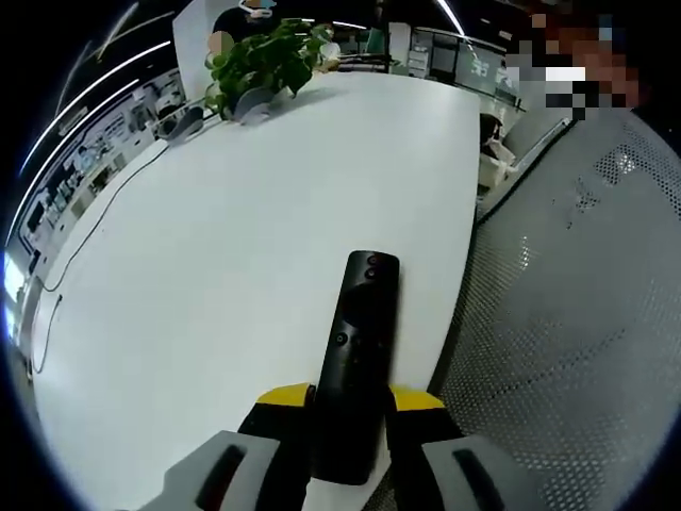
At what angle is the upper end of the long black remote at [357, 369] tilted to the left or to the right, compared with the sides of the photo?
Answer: 9 degrees to the right
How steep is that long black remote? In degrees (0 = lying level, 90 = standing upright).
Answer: 5 degrees
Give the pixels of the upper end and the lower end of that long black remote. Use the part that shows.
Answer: [374, 251] and [336, 483]
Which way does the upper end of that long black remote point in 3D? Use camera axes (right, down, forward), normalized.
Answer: x=0.19, y=-0.84, z=0.52
